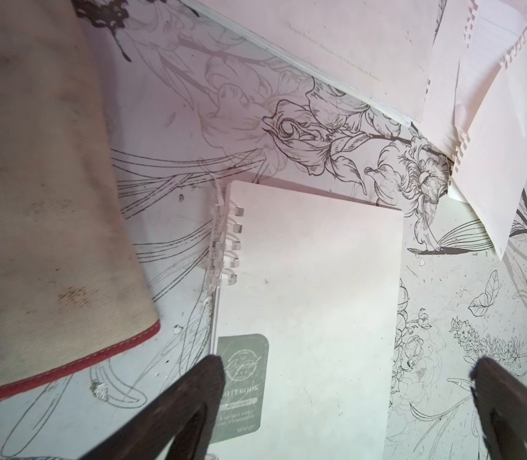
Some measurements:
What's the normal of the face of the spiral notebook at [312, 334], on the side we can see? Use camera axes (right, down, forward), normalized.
(0.23, 0.04, -0.97)
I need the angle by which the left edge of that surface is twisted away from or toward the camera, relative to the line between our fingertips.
32 degrees toward the camera.
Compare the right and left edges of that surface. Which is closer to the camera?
The left edge.
